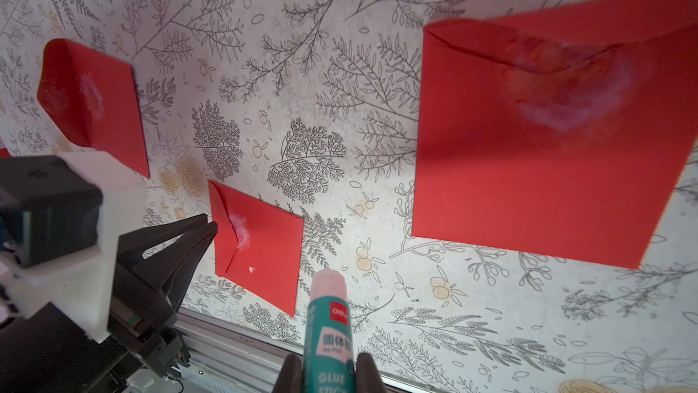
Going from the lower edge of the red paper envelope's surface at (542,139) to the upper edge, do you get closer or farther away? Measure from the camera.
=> Closer
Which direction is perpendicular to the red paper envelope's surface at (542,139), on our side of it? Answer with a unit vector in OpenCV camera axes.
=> [-0.39, 0.30, -0.87]
